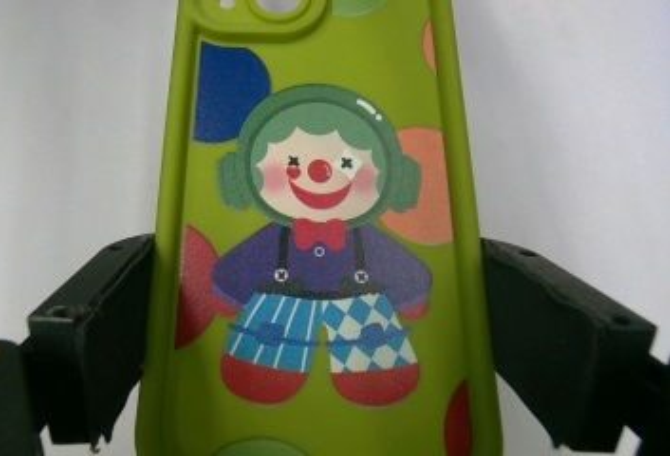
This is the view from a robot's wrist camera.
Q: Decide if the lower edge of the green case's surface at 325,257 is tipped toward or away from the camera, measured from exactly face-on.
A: Toward the camera
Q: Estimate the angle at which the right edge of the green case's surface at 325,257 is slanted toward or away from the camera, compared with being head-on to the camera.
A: Away from the camera by 8 degrees
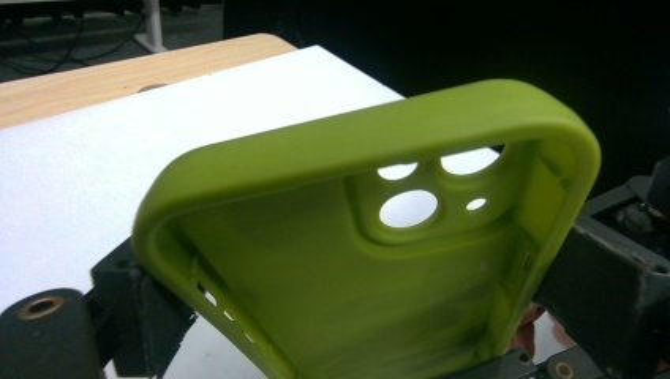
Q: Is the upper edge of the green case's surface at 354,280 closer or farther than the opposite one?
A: Closer
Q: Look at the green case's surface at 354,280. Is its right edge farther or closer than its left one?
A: Farther
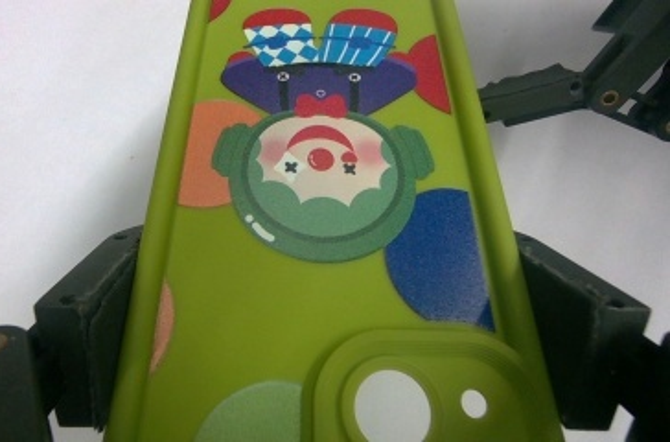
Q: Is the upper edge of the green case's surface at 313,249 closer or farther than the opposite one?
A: Farther
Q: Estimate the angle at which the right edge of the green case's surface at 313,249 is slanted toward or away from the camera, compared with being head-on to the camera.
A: Away from the camera by 6 degrees
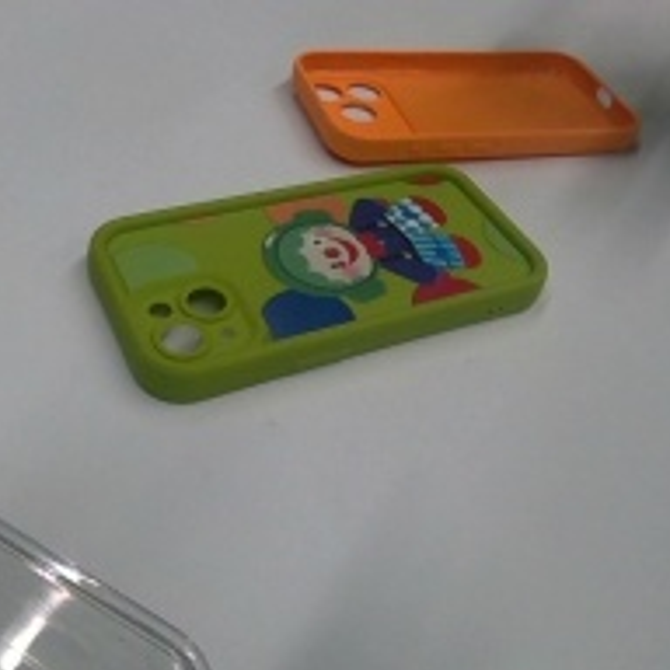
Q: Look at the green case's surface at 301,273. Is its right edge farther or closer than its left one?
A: Farther
